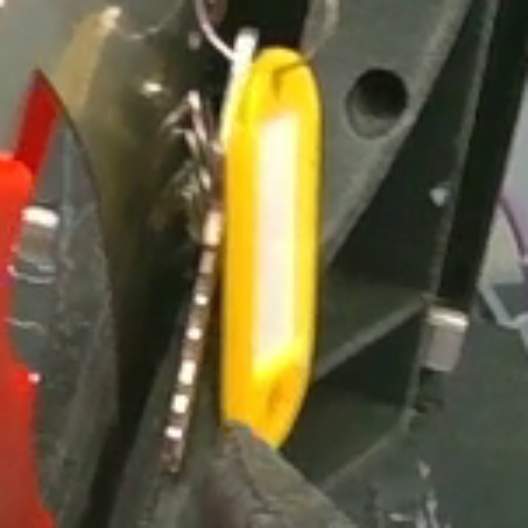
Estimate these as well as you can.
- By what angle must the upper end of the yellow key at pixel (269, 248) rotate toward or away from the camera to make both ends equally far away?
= turn it toward the camera by 2°
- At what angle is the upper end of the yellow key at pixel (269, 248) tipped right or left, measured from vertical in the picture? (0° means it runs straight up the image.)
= right by 2°
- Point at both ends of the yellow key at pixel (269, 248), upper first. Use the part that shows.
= (277, 50) and (261, 444)
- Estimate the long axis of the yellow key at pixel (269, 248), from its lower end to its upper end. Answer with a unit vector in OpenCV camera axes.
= x=0.04, y=-1.00, z=0.02
